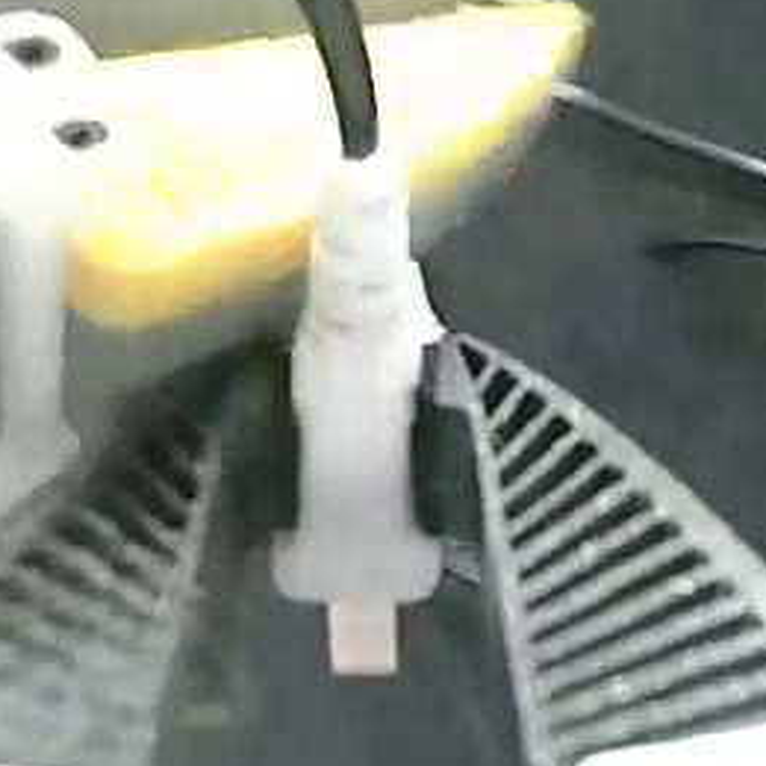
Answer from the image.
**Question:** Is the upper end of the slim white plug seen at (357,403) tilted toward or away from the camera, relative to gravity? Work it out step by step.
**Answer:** Ends: upper (358,154); lower (356,673)
Axis, lower to upper (right, down, forward): (0.01, -0.89, -0.46)
Up: (-0.12, -0.48, -0.87)
Result: Away

